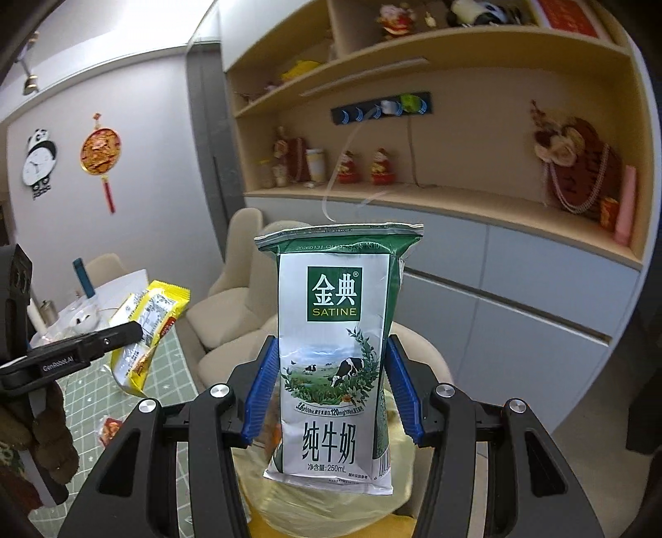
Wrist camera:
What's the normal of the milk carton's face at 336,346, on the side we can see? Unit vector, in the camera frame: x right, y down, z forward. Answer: [-0.07, -0.10, -0.99]
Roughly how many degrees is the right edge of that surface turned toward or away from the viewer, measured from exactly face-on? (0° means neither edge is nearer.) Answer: toward by 3°
